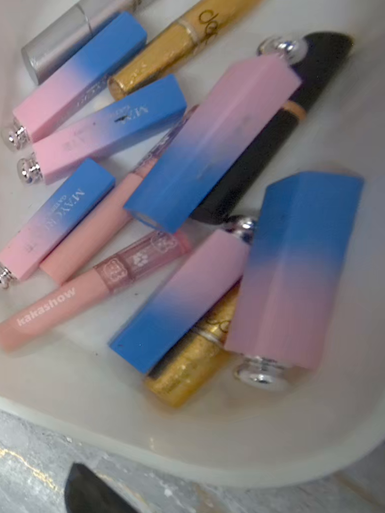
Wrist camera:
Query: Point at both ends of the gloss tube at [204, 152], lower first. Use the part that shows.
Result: [147, 225] and [280, 56]
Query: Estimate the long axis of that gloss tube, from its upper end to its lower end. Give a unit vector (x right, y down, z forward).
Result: (-0.57, 0.81, -0.15)
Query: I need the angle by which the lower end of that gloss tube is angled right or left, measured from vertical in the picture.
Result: 38° left.
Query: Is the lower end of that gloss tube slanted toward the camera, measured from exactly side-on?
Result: Yes.
